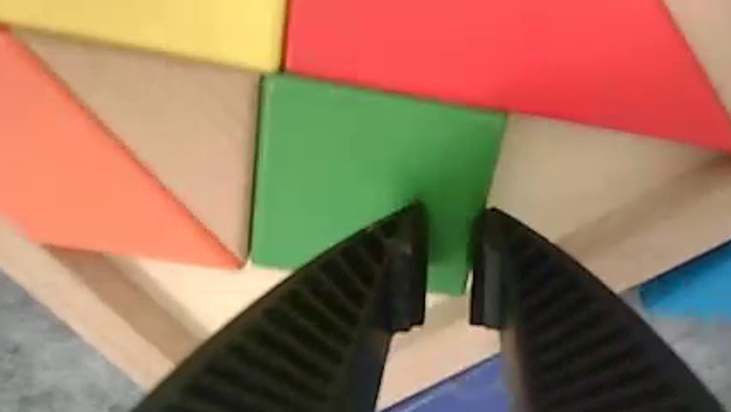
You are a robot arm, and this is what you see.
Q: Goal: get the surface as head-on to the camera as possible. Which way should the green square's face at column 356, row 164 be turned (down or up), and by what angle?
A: Turn it 34 degrees up.
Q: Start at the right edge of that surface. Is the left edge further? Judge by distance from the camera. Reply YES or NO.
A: YES
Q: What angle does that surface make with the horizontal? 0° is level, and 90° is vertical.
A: 2 degrees.
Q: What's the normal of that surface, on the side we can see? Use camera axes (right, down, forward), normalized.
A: [-0.15, 0.59, -0.79]
